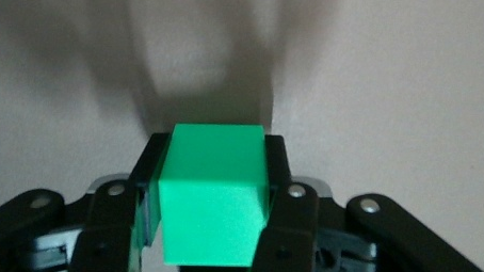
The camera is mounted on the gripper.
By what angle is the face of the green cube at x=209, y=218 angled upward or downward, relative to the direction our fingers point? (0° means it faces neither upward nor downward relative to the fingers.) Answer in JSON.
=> {"direction": "down", "degrees": 3}
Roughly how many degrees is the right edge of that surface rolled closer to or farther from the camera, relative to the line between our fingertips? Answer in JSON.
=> {"direction": "none", "degrees": 0}
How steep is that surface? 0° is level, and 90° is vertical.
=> 11°.
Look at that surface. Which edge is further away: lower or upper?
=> The lower edge.
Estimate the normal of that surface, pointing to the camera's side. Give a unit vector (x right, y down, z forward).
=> [0.00, 0.41, -0.91]
